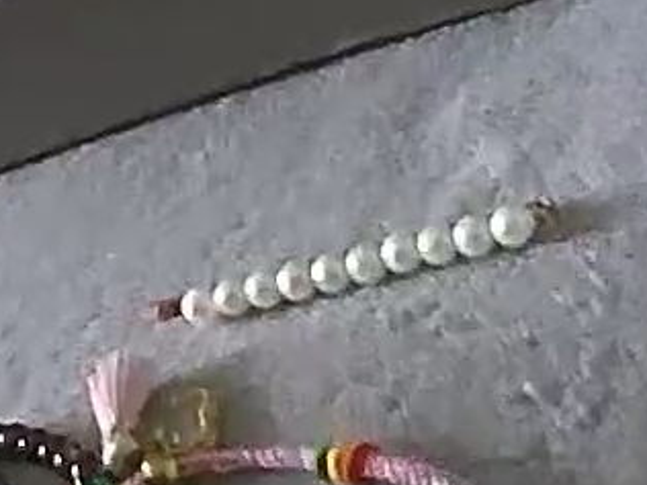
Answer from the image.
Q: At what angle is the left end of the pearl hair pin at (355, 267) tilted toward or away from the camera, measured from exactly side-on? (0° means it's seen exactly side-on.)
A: Away from the camera by 25°
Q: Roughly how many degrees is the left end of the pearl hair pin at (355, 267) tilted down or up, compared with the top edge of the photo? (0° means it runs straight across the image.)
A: Down by 14°
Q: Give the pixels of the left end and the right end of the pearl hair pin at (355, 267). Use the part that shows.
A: (153, 320) and (558, 217)
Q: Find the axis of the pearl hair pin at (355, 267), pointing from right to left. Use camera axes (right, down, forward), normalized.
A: [-0.88, 0.23, 0.42]
